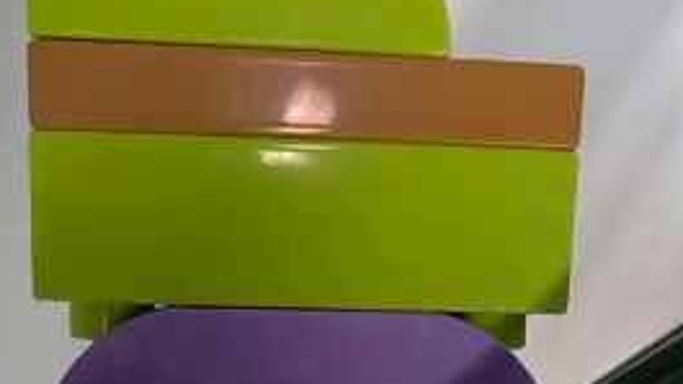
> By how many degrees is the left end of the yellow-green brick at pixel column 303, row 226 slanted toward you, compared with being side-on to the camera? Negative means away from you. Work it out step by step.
Ends: left column 31, row 217; right column 572, row 237
Axis, right to left (right, down, forward): [-1.00, -0.04, -0.08]
Result: 3
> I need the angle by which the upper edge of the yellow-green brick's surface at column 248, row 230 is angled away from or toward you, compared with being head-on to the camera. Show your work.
Normal (right, down, forward): [0.07, -0.10, -0.99]
Result: 3° away from me
